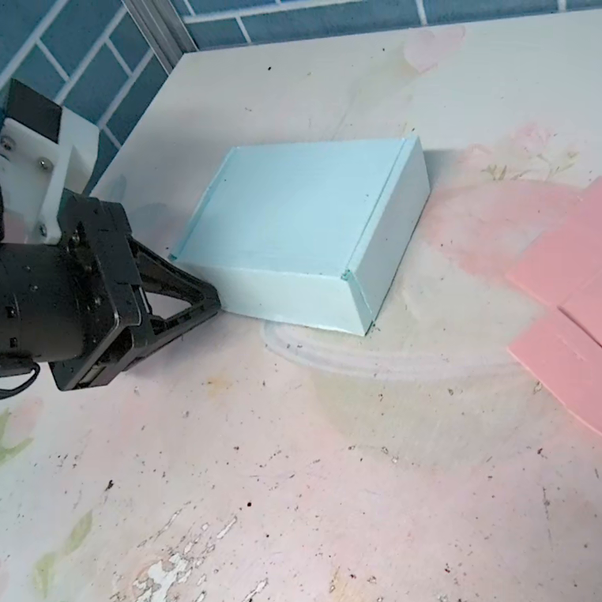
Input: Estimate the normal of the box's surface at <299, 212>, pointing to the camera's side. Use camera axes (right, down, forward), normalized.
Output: x=-0.44, y=-0.63, z=-0.64
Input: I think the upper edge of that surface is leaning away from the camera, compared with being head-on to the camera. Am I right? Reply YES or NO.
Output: YES
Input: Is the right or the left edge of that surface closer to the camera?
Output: Right.
